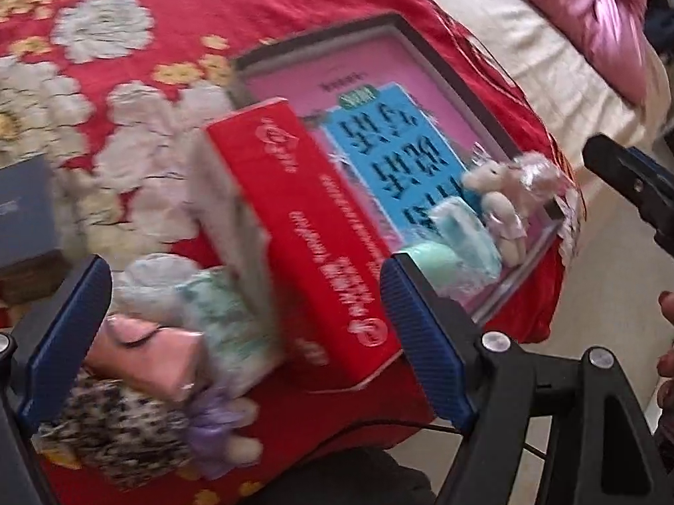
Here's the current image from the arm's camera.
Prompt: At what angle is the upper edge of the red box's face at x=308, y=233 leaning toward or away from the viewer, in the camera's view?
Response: away by 21 degrees

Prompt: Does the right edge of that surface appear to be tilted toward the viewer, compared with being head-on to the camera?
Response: no

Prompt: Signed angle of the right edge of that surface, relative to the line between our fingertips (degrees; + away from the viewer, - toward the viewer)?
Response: 11

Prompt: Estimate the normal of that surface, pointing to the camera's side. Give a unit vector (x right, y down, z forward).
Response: x=0.39, y=-0.30, z=-0.87

